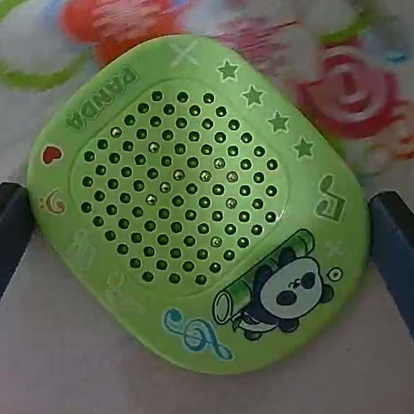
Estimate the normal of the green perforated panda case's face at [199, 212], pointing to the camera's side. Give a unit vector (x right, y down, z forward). [0.02, 0.02, -1.00]
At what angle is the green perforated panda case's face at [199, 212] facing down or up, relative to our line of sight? down by 2 degrees
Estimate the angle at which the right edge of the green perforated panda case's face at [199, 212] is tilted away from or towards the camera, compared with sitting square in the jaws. towards by 1 degree
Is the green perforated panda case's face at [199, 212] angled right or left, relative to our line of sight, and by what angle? 0 degrees
